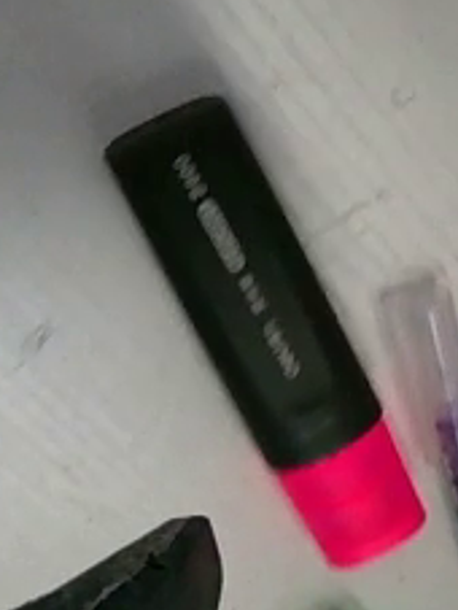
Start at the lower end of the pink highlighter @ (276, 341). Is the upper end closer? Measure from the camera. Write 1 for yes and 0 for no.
1
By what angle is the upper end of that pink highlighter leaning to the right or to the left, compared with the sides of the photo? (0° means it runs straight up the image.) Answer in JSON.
{"direction": "left", "degrees": 26}
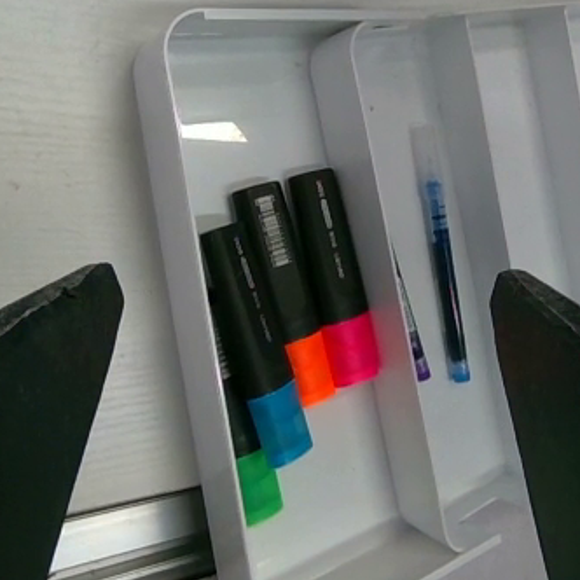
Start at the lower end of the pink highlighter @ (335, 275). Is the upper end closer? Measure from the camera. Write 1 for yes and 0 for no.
1
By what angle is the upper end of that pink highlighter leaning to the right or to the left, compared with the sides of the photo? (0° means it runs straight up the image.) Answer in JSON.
{"direction": "left", "degrees": 13}
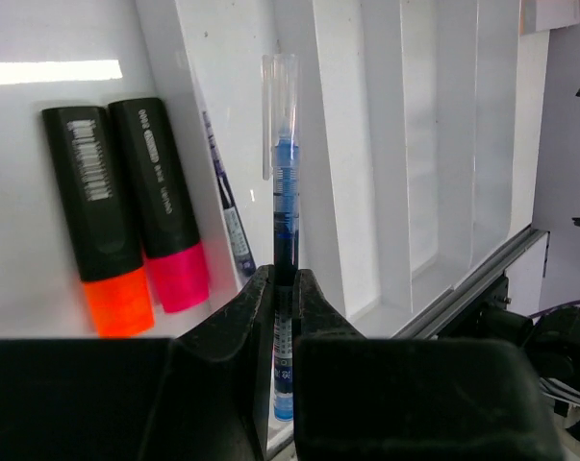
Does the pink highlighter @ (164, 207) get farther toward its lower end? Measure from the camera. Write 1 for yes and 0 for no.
1
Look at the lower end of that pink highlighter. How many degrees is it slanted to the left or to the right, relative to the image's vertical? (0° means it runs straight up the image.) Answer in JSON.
{"direction": "right", "degrees": 12}
